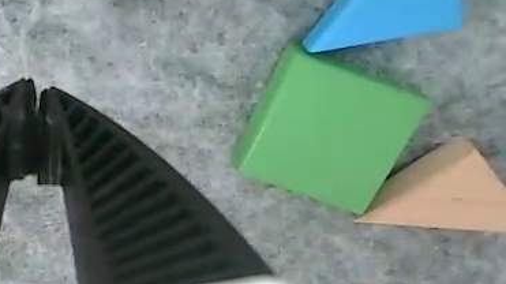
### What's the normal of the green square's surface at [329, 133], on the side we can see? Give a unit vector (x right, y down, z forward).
x=0.19, y=0.51, z=-0.84

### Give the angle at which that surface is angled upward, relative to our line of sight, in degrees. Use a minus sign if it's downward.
-31

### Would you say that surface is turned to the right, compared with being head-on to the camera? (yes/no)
yes

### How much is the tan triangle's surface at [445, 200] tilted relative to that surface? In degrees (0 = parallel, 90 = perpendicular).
3°

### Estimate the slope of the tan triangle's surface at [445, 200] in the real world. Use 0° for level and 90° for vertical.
1°

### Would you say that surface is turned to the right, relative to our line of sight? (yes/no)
yes

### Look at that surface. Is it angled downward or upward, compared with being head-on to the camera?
downward

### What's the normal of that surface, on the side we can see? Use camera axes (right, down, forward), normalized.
x=0.21, y=0.54, z=-0.81

